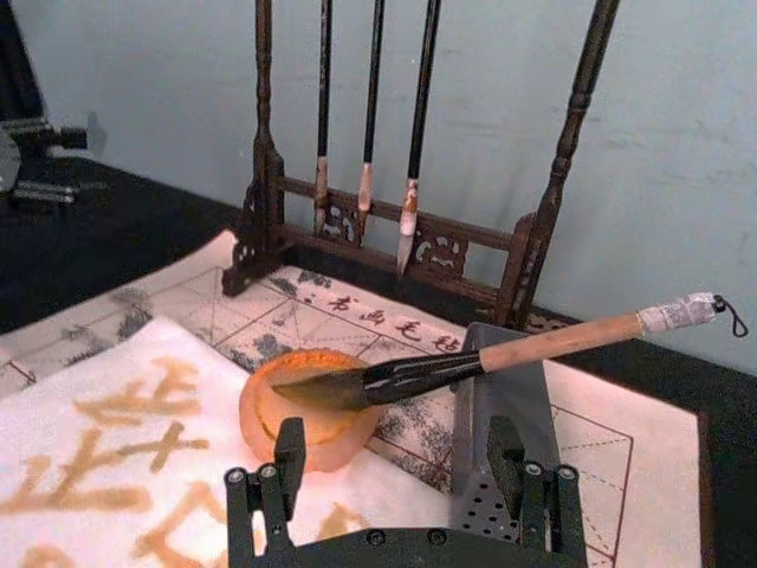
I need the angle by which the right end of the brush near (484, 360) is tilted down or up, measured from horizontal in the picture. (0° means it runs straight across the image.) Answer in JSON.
{"direction": "up", "degrees": 13}
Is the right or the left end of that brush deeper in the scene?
The left end
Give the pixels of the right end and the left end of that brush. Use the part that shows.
(728, 303) and (276, 407)
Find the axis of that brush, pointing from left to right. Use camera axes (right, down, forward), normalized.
(0.89, -0.28, -0.36)
